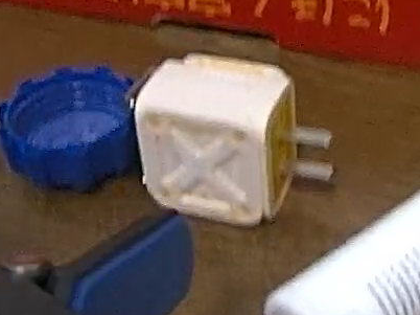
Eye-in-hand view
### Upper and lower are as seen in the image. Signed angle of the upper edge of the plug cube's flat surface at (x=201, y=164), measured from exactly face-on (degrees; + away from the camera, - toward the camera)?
-38

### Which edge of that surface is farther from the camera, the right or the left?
Left

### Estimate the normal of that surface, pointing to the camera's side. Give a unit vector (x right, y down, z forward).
[-0.38, 0.56, -0.74]

